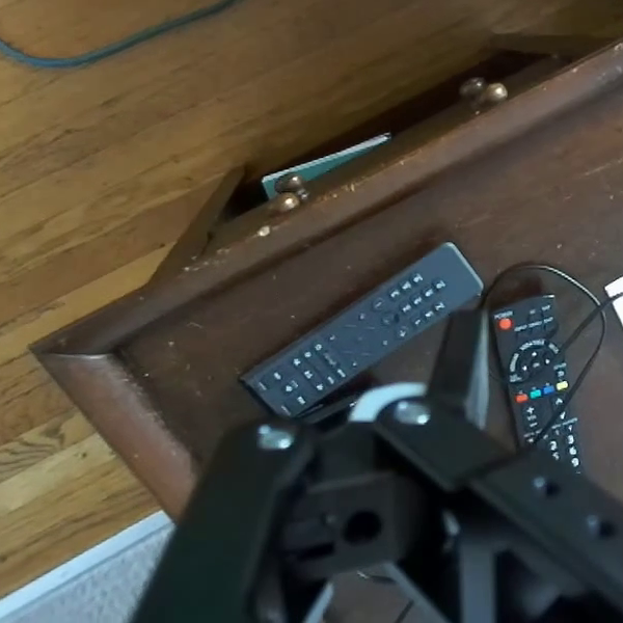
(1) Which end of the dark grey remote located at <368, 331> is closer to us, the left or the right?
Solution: Right
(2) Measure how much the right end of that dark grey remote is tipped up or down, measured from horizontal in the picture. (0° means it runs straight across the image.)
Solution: 35 deg up
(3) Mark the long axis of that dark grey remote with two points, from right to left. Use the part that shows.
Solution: <468, 261> and <260, 408>
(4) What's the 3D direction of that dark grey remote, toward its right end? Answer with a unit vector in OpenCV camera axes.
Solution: x=0.77, y=-0.57, z=-0.29
